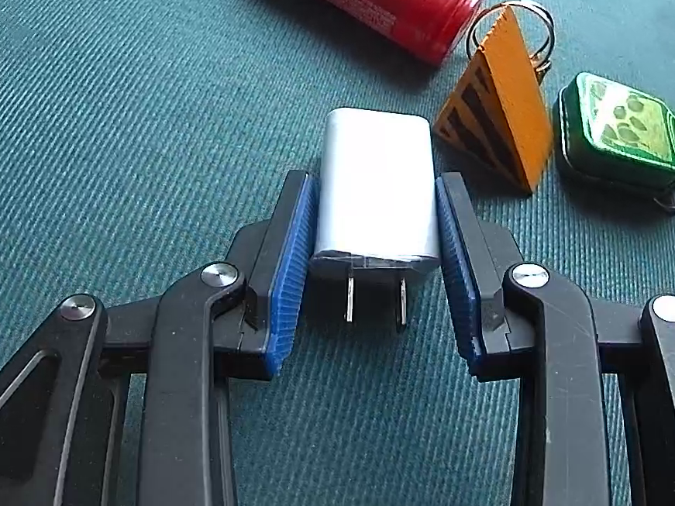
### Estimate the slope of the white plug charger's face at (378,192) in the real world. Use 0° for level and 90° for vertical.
10°.

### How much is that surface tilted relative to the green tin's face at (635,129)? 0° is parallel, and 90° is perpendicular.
8°.

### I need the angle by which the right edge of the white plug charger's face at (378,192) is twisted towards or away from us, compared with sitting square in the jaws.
Away by 5°.

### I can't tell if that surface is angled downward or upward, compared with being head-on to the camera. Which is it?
Up.

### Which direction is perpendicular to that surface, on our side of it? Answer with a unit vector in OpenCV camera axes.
[0.04, -0.42, -0.91]

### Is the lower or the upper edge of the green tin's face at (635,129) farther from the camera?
Upper.

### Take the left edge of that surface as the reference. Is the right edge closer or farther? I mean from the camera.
Farther.

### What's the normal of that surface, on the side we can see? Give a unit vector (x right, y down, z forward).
[0.15, -0.34, -0.93]

